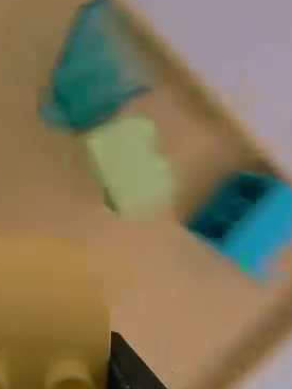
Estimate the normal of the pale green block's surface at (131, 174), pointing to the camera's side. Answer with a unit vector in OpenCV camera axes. (0.36, 0.22, -0.91)
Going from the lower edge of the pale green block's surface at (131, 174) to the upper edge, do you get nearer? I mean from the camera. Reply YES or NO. YES
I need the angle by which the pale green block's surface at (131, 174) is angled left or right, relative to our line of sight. 19 deg right
